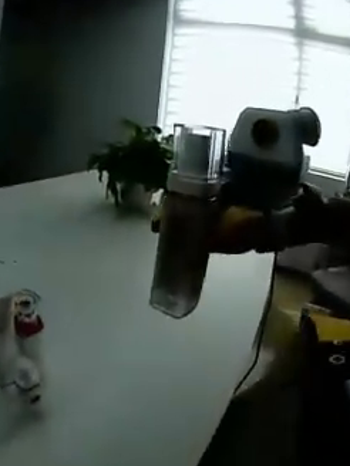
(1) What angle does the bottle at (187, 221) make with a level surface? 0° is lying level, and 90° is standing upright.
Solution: 84°.
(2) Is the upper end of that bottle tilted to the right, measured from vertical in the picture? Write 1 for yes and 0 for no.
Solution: 1
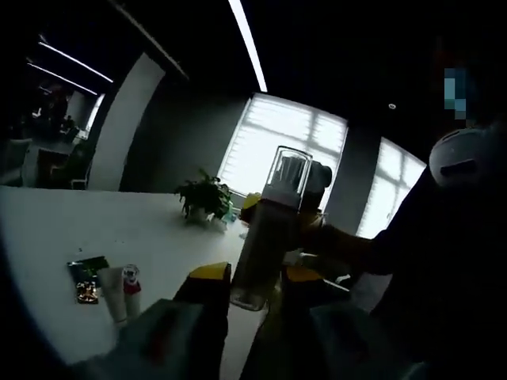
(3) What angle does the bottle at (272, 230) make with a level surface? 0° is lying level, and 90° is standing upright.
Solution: 81°.
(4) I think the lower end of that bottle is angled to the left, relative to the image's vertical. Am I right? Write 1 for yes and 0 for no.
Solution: 1
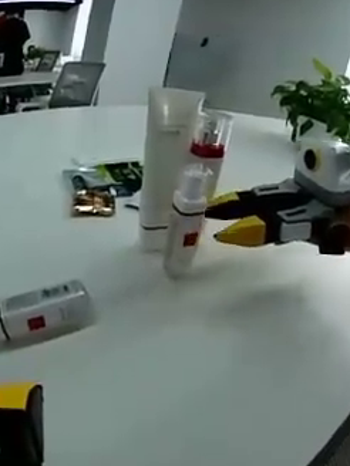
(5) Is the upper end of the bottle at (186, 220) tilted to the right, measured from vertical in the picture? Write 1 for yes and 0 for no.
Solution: 1
